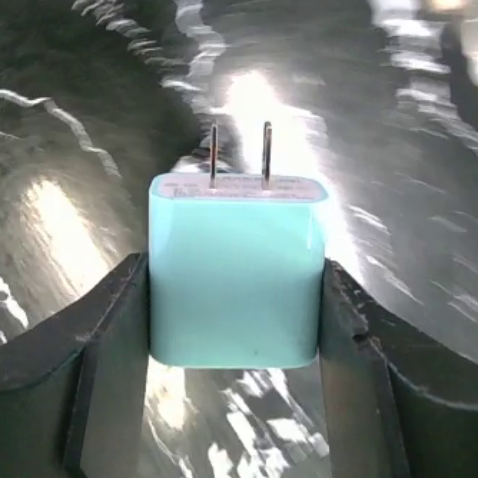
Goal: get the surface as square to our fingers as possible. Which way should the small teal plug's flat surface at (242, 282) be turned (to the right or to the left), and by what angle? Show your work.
Normal (right, down, forward): x=0.03, y=0.29, z=-0.96
Fingers: x=0.01, y=-0.80, z=0.60
Result: turn it 3 deg left

